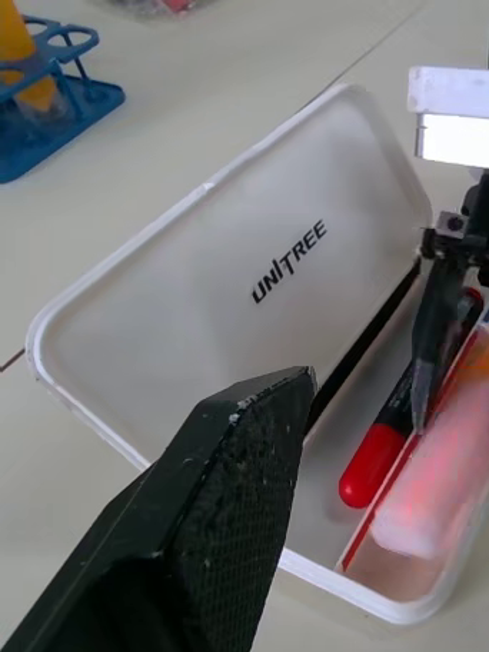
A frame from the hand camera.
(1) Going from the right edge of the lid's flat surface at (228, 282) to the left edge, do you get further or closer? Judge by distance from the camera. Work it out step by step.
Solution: Normal (right, down, forward): [0.58, -0.04, -0.82]
Result: Closer
